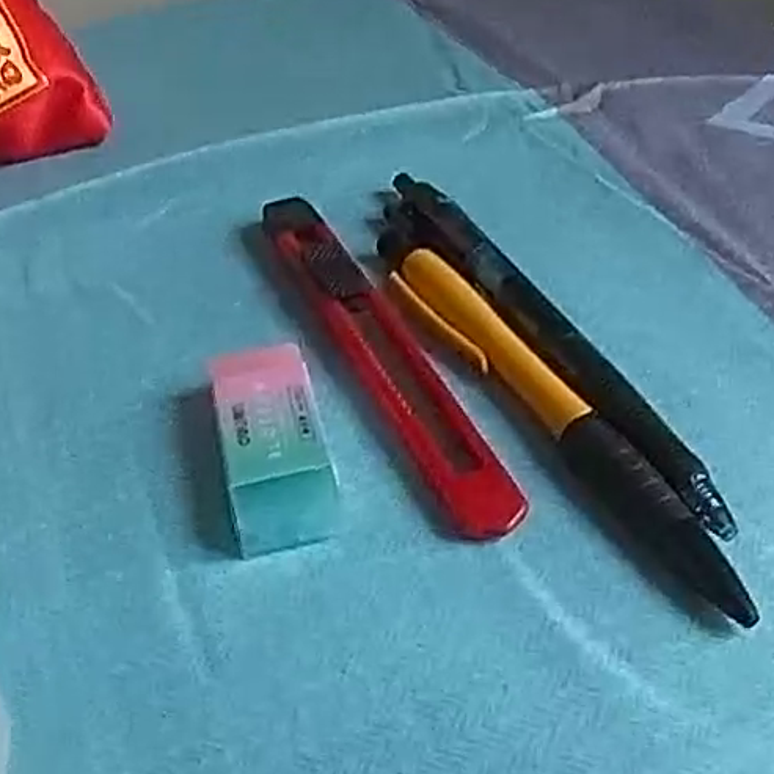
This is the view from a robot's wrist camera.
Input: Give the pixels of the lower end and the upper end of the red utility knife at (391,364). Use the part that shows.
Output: (504,534) and (276,197)
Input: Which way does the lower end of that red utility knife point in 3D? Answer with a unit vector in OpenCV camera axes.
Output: x=0.40, y=0.62, z=-0.67
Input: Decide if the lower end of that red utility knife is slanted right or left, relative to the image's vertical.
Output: right
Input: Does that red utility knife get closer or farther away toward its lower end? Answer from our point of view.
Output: closer
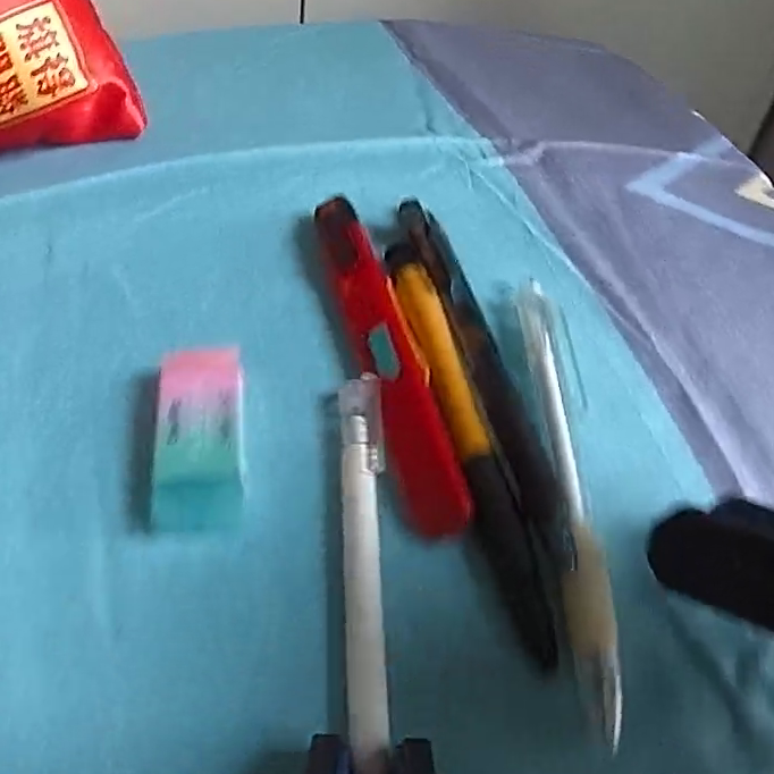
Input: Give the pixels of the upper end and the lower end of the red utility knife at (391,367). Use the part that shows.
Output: (327,200) and (451,536)
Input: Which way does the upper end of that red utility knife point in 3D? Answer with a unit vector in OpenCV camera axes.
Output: x=-0.26, y=-0.74, z=0.62
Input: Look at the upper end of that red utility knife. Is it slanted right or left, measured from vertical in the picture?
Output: left
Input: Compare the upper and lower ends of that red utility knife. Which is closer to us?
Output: the lower end
